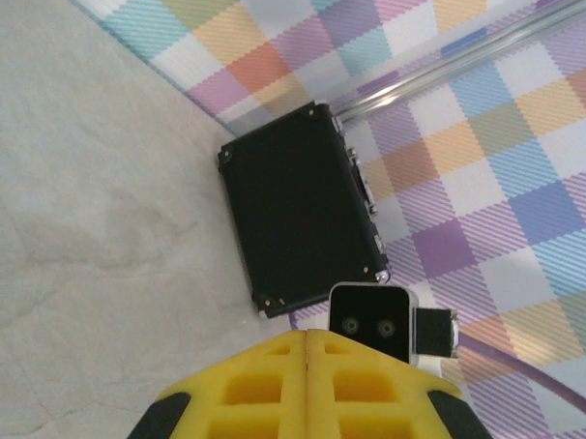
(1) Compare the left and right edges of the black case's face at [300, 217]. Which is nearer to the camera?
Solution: The right edge.
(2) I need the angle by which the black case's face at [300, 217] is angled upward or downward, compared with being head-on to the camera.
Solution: 7° upward.
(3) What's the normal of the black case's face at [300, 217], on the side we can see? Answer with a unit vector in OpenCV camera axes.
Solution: (-0.41, -0.10, -0.91)
